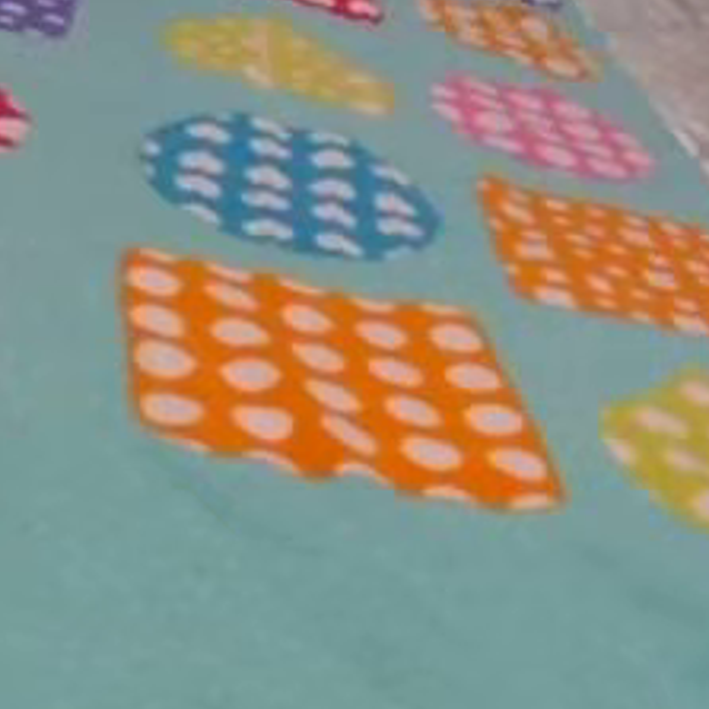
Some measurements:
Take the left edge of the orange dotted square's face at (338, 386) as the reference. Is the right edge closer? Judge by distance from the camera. no
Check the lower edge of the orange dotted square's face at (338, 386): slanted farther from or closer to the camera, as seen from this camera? closer to the camera
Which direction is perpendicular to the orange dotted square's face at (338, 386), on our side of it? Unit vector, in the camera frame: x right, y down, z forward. x=0.28, y=-0.87, z=-0.40
